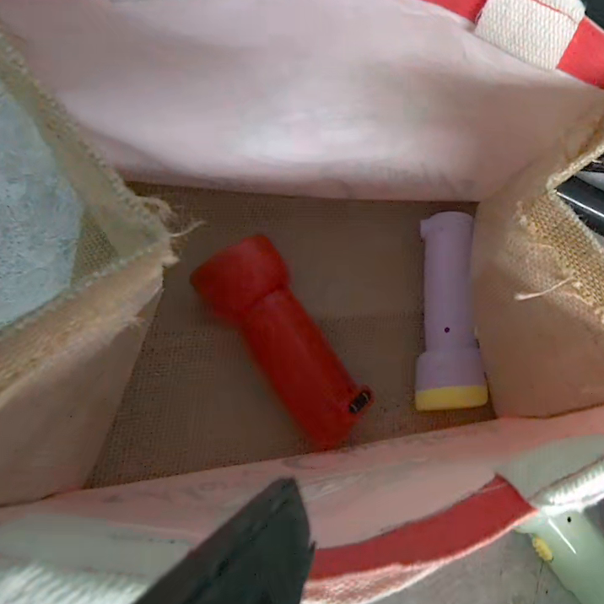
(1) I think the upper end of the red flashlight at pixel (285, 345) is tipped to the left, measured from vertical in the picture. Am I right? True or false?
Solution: True.
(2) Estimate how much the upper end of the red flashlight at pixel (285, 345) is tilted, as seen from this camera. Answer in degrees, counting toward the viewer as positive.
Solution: -4
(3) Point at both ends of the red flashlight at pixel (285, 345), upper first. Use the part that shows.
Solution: (224, 247) and (345, 442)
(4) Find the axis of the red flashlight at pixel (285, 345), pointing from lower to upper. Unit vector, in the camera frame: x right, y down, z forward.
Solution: (-0.54, -0.84, 0.10)
